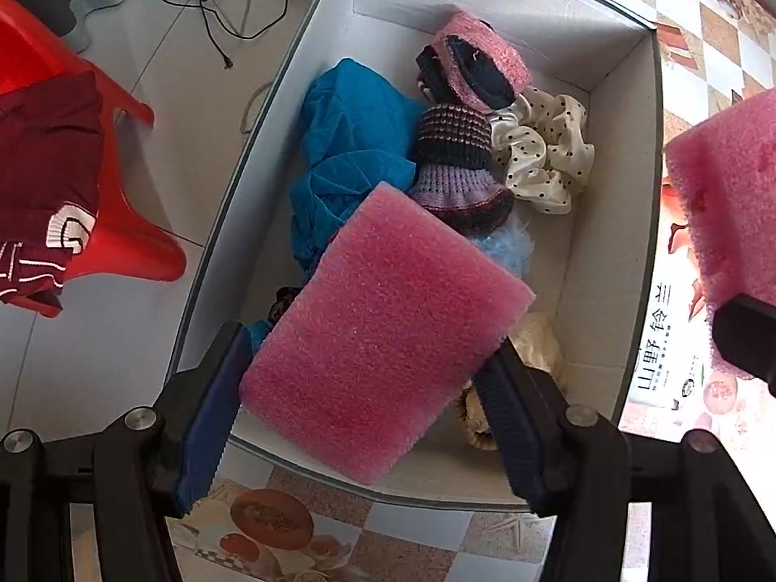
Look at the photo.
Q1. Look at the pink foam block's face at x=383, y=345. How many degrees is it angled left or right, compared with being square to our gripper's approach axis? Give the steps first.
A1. Normal (right, down, forward): (-0.02, 0.17, -0.98)
Fingers: (-0.07, -0.42, 0.91)
Result: left by 6°

